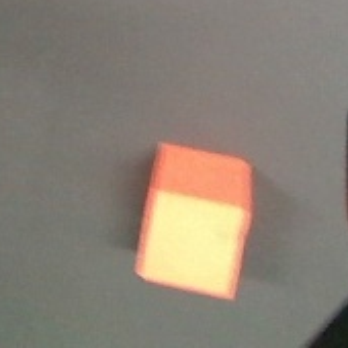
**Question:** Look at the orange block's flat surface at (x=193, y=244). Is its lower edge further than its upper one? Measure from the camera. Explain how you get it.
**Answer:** Normal (right, down, forward): (-0.03, 0.49, -0.87)
Result: yes

